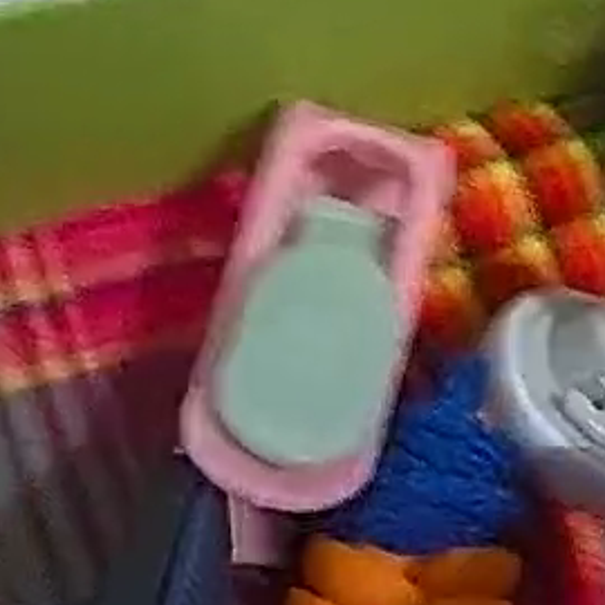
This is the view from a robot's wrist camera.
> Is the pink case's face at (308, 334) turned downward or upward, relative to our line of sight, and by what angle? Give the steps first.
Normal (right, down, forward): [0.16, -0.53, -0.83]
Result: 31 degrees up.
